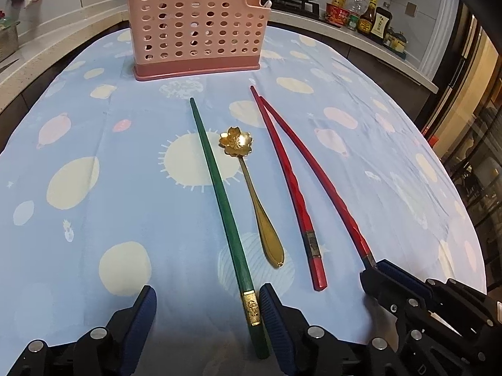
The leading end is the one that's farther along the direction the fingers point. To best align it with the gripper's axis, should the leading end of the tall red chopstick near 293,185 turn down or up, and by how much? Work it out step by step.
Ends: upper 251,86; lower 321,290
Axis, lower to upper (right, down, forward): [-0.17, -0.78, 0.60]
Fingers: [-0.20, -0.09, 0.98]
Result: Turn it 46° down.
